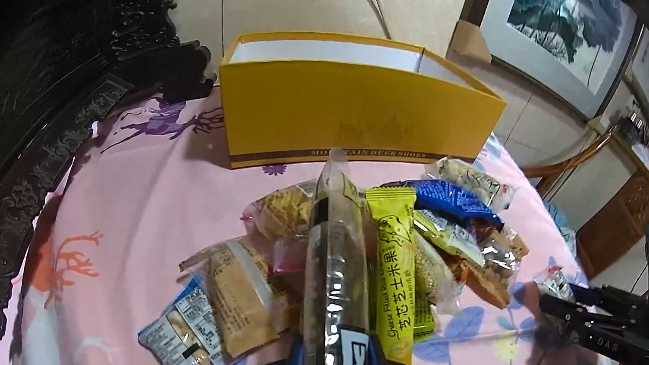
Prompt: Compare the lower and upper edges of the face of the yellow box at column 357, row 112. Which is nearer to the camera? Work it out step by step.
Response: Normal (right, down, forward): x=0.18, y=0.67, z=-0.72
Result: upper

